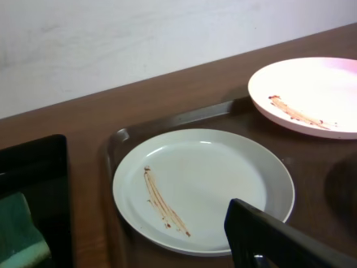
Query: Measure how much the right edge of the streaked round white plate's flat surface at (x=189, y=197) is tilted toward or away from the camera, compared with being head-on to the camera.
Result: 2° toward the camera.
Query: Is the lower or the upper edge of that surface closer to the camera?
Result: The lower edge.
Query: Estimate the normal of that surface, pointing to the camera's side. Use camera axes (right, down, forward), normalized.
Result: (-0.07, -0.80, -0.59)
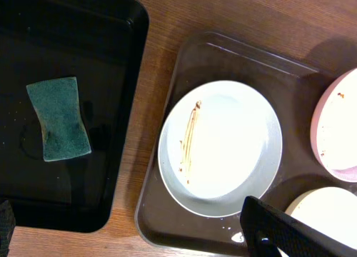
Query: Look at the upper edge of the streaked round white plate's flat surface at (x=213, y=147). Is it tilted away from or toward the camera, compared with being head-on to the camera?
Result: Toward the camera.
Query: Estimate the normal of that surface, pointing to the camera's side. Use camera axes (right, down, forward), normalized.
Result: (0.40, 0.09, -0.91)
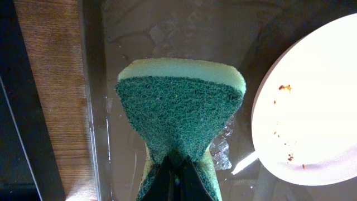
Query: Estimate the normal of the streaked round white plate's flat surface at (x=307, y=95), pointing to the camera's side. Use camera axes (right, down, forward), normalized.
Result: (0.06, 0.37, -0.93)
